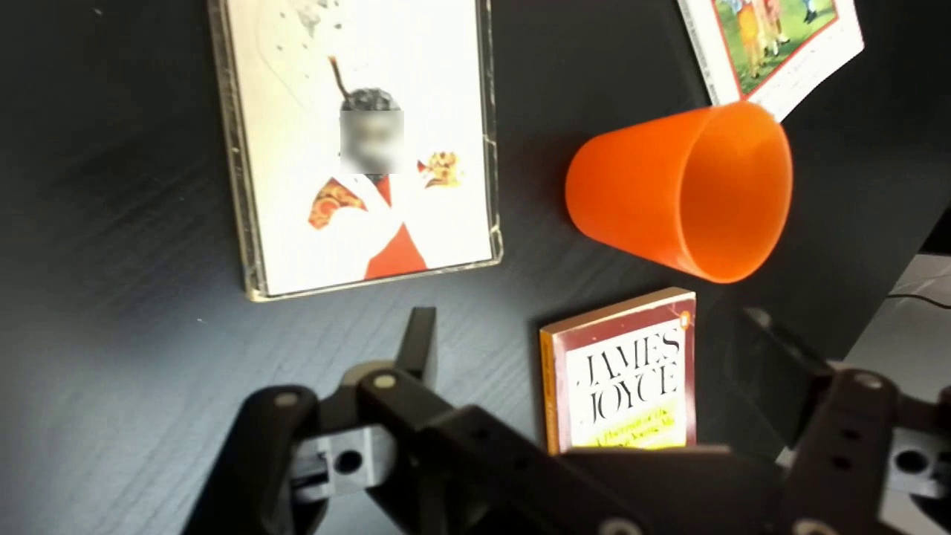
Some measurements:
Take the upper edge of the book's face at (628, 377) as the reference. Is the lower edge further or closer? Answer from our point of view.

Further.

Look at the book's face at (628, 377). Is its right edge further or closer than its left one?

Further.

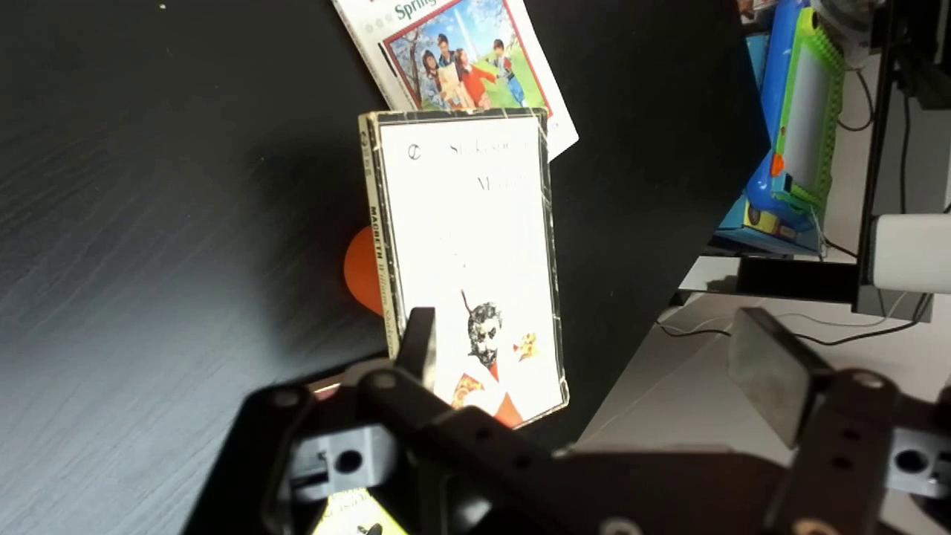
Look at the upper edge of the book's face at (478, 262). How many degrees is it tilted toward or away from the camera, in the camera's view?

Toward by 6 degrees.

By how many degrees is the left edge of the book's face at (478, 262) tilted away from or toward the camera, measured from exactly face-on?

Toward by 37 degrees.

